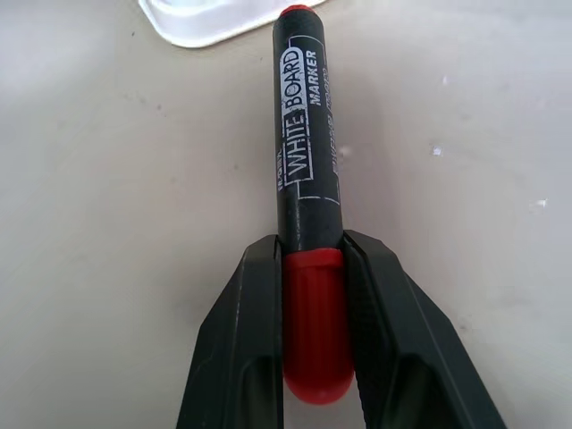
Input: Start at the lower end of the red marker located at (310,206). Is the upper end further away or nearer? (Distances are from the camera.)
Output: Further away
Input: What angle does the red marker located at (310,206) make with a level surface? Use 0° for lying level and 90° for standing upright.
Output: 5°
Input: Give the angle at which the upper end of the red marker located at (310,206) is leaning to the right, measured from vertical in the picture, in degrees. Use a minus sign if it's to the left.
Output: -3
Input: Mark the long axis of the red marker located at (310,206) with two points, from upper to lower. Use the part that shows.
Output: (299,5) and (320,403)
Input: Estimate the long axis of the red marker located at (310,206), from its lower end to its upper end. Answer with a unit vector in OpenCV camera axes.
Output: x=-0.02, y=-0.93, z=0.36
